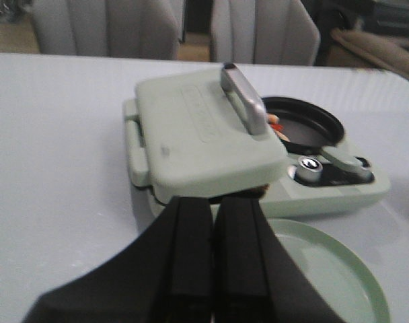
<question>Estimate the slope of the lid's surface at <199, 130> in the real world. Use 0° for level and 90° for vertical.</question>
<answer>13 degrees.</answer>
